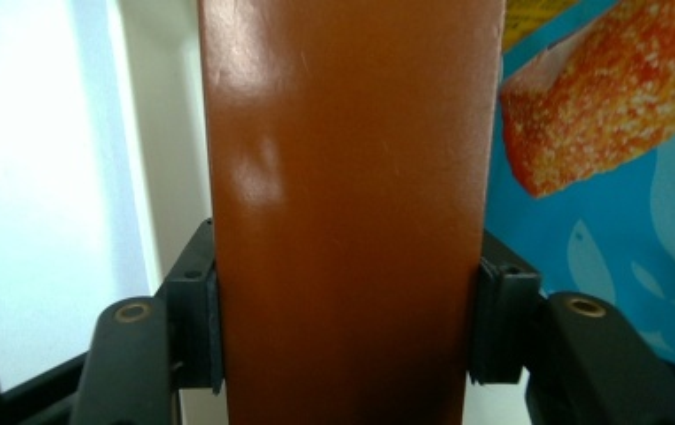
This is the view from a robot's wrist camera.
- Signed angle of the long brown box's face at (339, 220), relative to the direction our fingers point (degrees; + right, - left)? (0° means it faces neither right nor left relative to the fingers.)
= 0
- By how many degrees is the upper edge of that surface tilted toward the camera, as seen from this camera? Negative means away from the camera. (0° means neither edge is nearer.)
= 8
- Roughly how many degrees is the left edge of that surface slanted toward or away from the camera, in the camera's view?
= toward by 5 degrees
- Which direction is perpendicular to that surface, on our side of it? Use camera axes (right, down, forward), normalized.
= (0.09, 0.12, -0.99)
